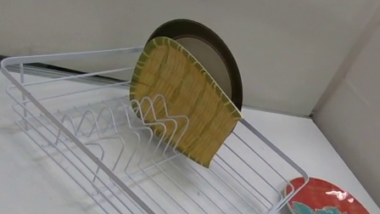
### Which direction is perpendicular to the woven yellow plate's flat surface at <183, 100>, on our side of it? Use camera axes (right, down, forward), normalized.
(-0.56, 0.17, -0.81)

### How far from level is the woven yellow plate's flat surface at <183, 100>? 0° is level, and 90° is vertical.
87°

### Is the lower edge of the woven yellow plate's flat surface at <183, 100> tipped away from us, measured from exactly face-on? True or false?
true

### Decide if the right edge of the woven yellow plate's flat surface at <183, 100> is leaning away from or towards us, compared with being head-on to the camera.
towards

